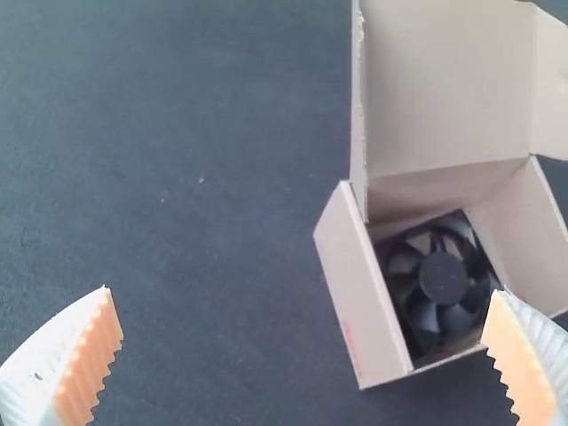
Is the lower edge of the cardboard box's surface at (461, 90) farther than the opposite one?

Yes

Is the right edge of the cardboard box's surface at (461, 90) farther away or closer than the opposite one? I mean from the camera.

Farther away

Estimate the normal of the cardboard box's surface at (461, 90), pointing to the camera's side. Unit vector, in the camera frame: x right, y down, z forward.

(0.28, 0.43, -0.86)

